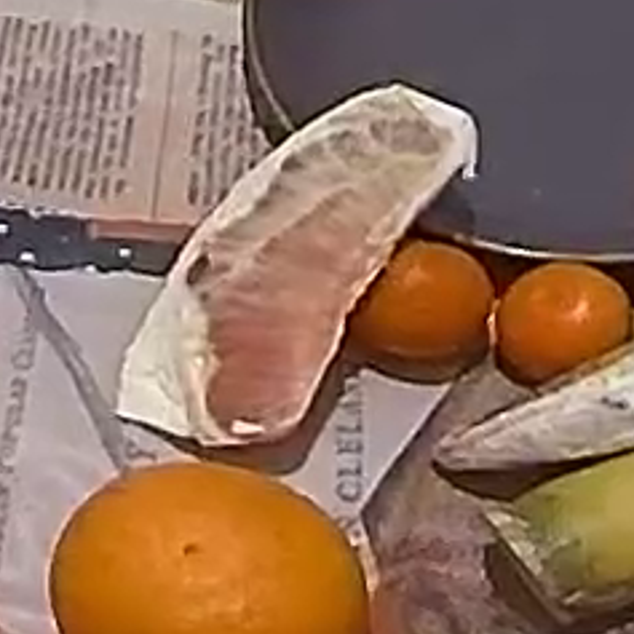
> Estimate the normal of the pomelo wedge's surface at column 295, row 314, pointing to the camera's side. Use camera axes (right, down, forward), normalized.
x=-0.26, y=-0.45, z=-0.85
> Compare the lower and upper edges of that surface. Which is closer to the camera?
Lower.
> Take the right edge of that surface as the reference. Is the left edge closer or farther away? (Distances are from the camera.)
Farther away.
